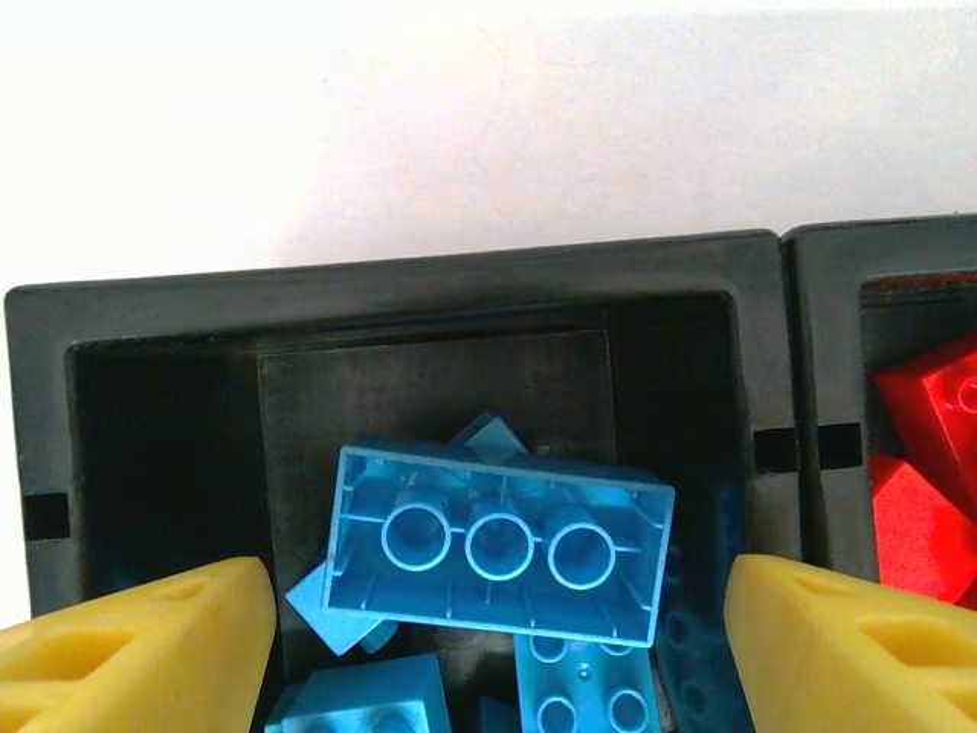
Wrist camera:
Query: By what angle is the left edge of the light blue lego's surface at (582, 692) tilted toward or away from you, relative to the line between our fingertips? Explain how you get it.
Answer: Normal (right, down, forward): [-0.05, -0.15, -0.99]
Line between the fingertips: [1.00, -0.02, -0.02]
Result: Away from me by 2 deg
